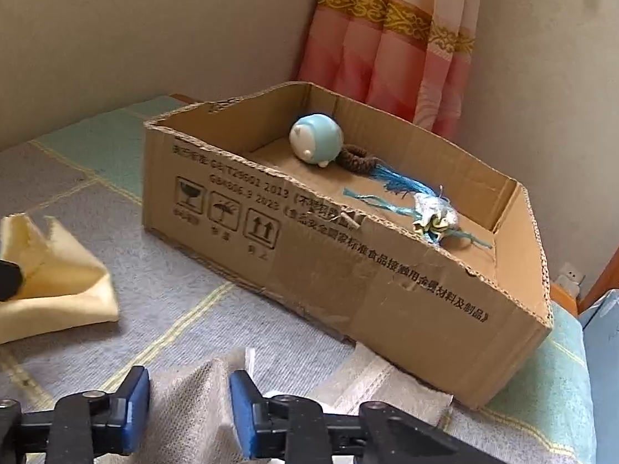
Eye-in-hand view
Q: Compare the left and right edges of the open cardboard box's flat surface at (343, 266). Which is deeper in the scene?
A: the left edge
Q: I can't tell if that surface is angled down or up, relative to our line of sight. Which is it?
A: down
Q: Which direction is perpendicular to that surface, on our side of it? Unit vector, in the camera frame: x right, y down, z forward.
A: x=-0.37, y=0.41, z=-0.83
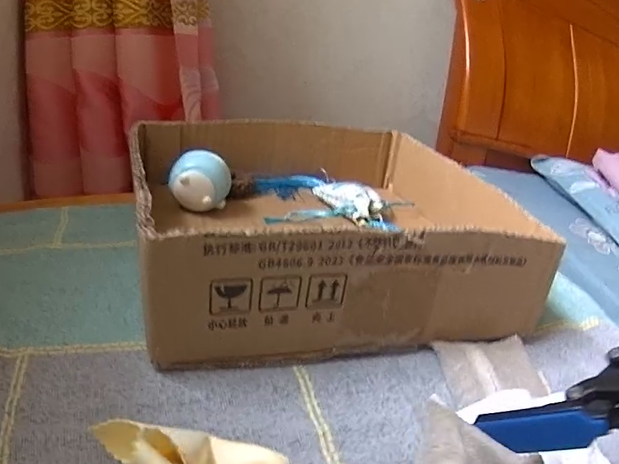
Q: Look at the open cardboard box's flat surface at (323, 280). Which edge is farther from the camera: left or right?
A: the right edge
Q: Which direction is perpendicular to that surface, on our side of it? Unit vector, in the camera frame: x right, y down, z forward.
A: x=0.33, y=0.43, z=-0.84
